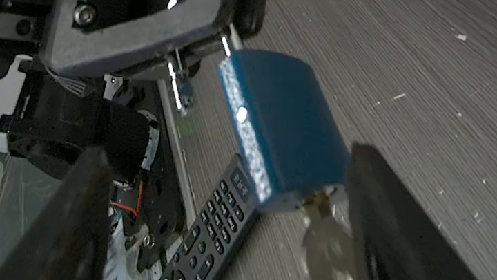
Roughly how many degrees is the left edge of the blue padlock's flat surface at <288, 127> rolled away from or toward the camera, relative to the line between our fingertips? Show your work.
Normal (right, down, forward): [0.39, -0.40, -0.83]
Line between the fingertips: [1.00, -0.02, 0.04]
Result: 21 deg toward
